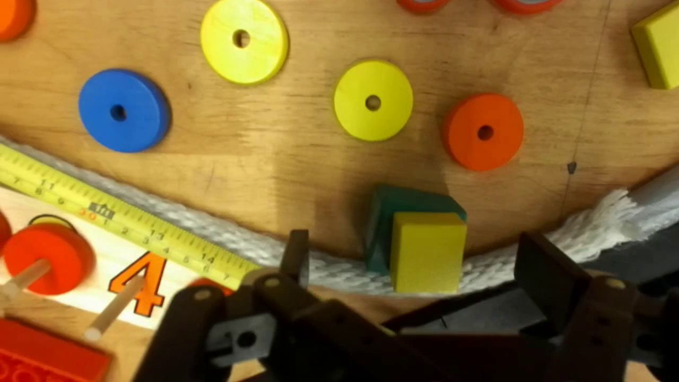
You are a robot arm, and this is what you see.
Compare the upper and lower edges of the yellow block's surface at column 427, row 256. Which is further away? The lower edge
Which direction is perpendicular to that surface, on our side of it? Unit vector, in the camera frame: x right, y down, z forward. x=0.03, y=0.37, z=-0.93
